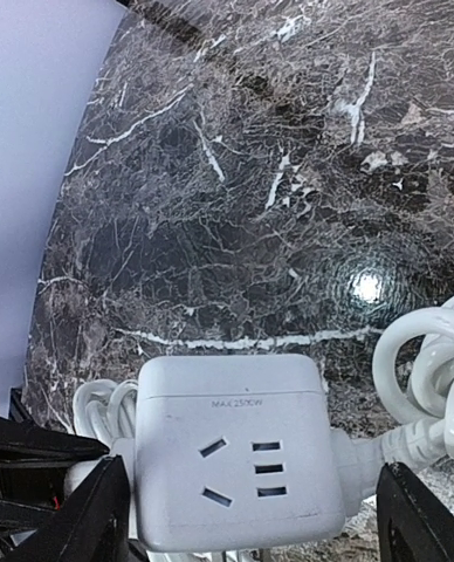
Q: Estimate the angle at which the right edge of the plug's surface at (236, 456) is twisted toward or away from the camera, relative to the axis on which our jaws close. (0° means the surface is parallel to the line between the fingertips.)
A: 8° away
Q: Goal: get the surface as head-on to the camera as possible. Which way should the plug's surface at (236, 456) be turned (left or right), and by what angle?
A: Turn it 4° left
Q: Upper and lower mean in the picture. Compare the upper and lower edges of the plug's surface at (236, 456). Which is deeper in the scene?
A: Upper
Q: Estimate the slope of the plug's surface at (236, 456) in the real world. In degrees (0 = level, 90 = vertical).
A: 52°
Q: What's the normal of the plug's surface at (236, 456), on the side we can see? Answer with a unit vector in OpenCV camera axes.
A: (0.05, -0.62, -0.78)
